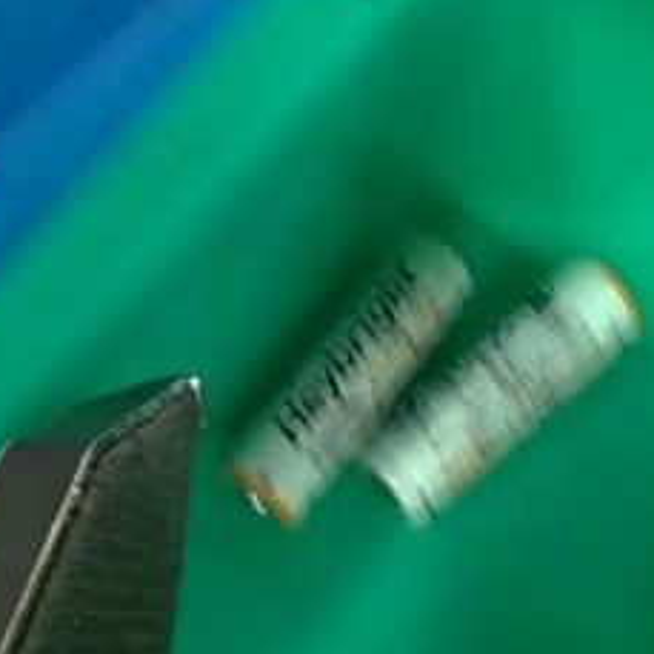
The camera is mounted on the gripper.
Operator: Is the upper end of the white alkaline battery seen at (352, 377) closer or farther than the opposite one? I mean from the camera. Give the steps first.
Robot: Ends: upper (451, 249); lower (252, 505)
Axis, lower to upper (right, down, forward): [0.60, -0.76, 0.25]
Result: Farther
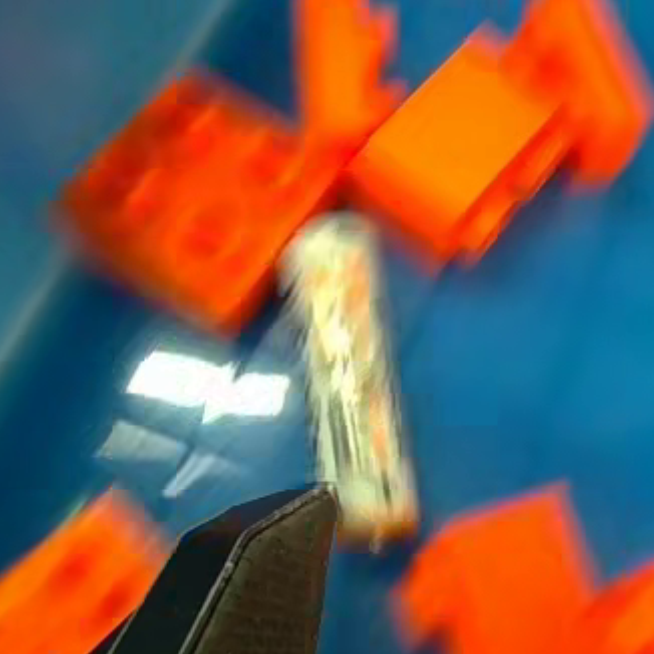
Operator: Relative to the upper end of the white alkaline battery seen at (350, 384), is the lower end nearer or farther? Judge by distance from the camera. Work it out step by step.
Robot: Ends: lower (382, 545); upper (318, 216)
Axis, upper to lower (right, down, forward): [0.16, 0.90, -0.41]
Result: Nearer
